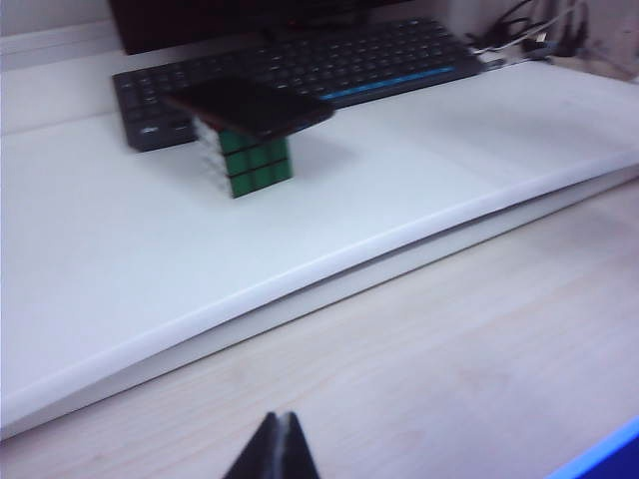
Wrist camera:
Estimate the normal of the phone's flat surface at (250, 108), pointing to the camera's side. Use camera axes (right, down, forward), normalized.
(-0.10, -0.80, -0.59)
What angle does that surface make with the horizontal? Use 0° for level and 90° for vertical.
1 degree
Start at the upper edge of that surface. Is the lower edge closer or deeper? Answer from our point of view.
closer
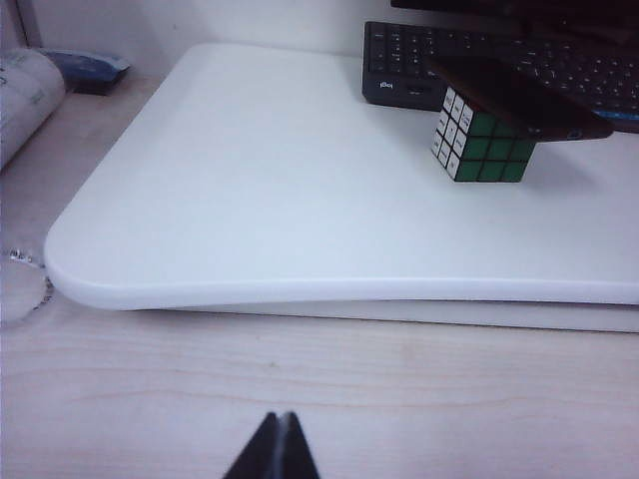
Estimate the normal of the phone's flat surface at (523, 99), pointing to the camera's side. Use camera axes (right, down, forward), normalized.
(0.08, -0.78, -0.62)
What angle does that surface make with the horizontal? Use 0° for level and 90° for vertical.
1 degree
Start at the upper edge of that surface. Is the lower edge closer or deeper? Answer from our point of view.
closer
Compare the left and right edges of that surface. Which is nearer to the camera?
the left edge
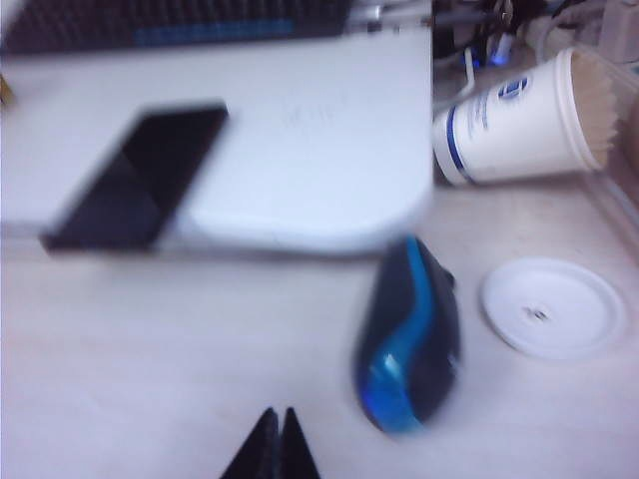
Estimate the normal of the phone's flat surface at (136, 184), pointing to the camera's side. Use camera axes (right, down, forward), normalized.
(-0.17, -0.71, -0.69)
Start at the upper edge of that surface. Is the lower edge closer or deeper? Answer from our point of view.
closer
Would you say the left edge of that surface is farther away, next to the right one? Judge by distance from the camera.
yes
